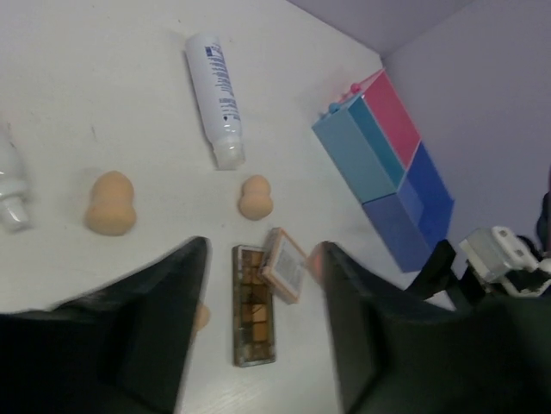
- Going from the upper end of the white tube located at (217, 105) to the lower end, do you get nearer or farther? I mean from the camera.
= Nearer.
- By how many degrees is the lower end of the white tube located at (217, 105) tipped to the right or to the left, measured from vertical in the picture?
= Right by 14 degrees.
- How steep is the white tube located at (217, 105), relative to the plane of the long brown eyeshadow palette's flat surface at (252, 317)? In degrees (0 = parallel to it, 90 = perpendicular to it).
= 1 degree.
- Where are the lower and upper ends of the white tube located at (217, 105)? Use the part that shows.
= (233, 169) and (200, 33)
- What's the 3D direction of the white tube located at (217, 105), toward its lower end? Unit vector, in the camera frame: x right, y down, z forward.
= x=0.24, y=0.97, z=-0.08
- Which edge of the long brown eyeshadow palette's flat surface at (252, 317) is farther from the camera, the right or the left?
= Right.
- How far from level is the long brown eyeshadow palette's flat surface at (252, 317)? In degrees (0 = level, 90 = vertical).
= 1 degree.
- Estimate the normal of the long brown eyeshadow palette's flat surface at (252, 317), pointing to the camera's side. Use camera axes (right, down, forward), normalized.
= x=0.68, y=-0.25, z=-0.69
